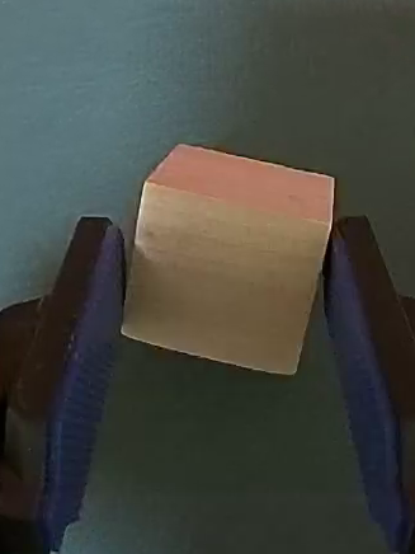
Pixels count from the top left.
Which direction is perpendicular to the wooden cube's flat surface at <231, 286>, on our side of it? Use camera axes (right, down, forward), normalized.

(-0.18, 0.53, -0.83)

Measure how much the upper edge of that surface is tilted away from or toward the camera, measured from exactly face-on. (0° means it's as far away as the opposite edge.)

toward by 33 degrees

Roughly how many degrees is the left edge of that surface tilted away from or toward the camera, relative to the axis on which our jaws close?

away by 10 degrees

